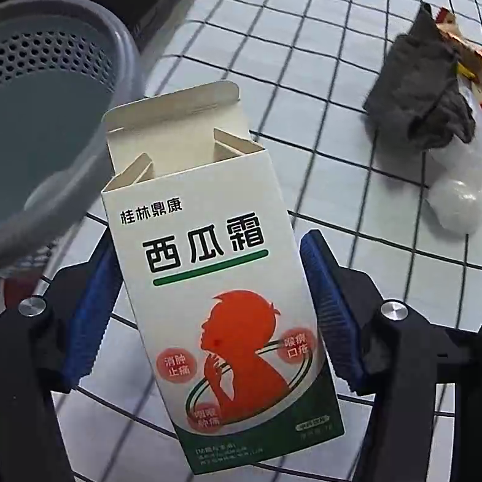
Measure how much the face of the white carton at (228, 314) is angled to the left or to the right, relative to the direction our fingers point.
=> 2 degrees right
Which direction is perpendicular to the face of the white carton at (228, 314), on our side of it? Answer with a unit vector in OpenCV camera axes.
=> (0.11, 0.01, -0.99)
